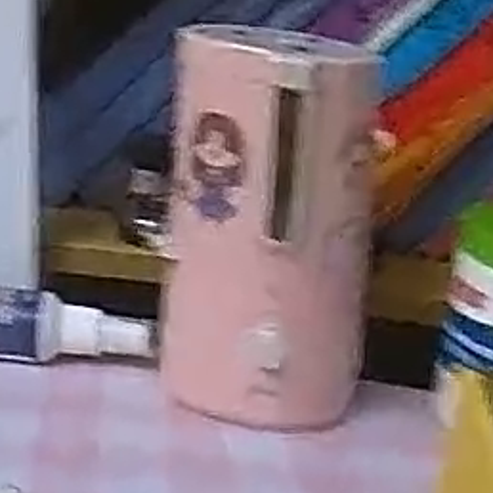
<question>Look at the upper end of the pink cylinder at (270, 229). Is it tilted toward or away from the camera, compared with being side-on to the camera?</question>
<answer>toward the camera</answer>
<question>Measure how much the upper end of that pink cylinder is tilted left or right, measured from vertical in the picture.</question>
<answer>right by 2 deg</answer>
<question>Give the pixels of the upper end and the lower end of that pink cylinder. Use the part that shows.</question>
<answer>(273, 28) and (261, 431)</answer>
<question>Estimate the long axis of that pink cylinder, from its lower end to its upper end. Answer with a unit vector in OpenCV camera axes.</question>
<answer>[0.06, -0.96, -0.26]</answer>
